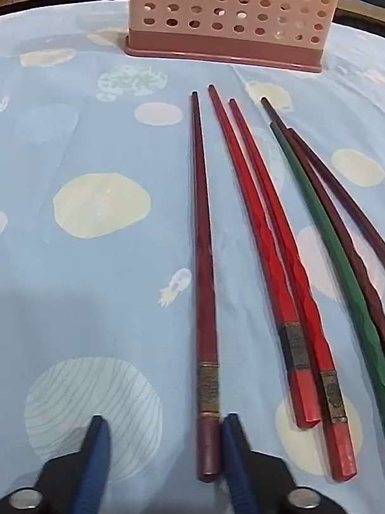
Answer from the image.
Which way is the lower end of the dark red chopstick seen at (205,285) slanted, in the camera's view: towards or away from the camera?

Towards.

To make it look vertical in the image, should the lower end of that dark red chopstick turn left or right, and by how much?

Turn it 2 deg left.

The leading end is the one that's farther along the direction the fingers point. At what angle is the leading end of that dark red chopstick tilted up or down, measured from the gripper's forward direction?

45 deg up.

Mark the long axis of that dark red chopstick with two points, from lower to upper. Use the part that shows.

(209,480) and (193,91)

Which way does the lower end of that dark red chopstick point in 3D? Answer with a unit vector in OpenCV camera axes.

(0.02, 0.77, -0.64)

